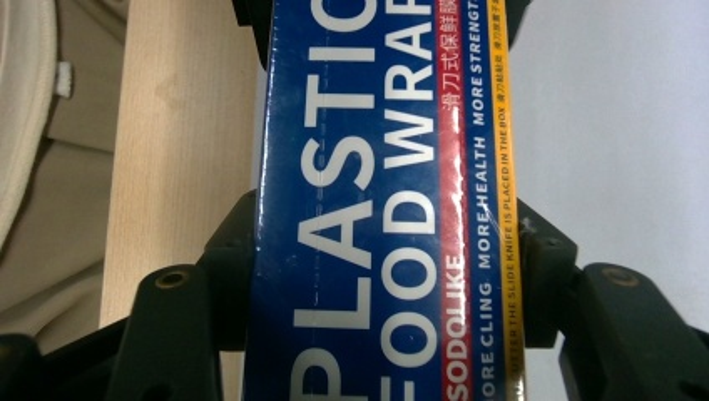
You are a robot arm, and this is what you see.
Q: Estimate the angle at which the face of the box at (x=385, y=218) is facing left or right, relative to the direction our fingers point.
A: left by 2 degrees
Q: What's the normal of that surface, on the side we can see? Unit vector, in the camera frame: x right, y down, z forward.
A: (-0.02, -0.18, -0.98)
